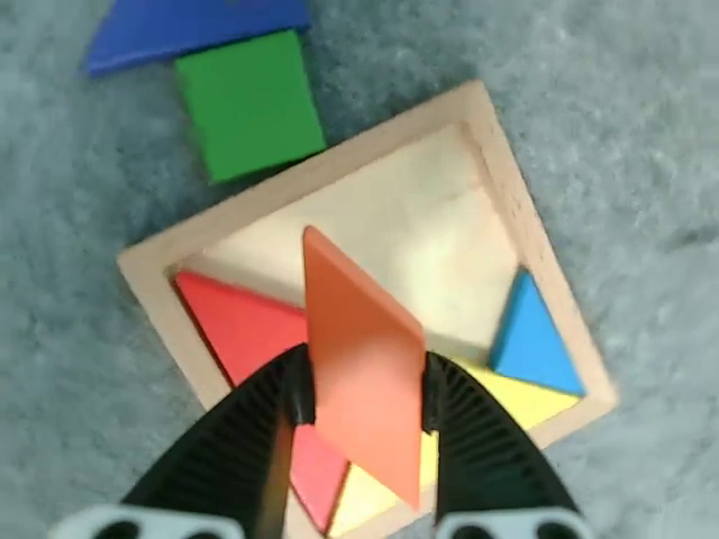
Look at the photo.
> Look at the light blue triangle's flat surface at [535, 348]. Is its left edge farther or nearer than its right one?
nearer
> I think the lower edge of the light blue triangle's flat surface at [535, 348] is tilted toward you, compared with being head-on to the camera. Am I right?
no
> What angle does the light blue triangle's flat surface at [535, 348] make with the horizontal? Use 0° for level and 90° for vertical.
2 deg
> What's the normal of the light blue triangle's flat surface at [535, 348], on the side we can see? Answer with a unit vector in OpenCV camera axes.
(0.15, 0.10, -0.98)
